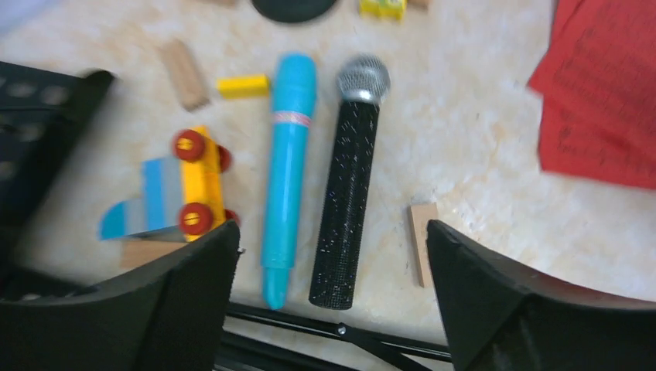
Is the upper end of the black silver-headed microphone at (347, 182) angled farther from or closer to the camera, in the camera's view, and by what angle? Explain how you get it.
Ends: upper (366, 55); lower (329, 308)
Axis, lower to upper (right, down, forward): [0.15, -0.98, 0.13]
Result: 10° farther.
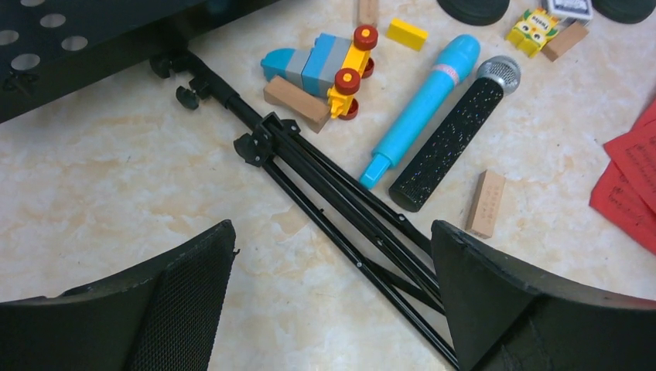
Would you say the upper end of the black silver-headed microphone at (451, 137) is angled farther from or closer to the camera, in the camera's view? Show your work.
Ends: upper (509, 57); lower (400, 206)
Axis, lower to upper (right, down, forward): [0.62, -0.74, 0.25]
Result: Farther.
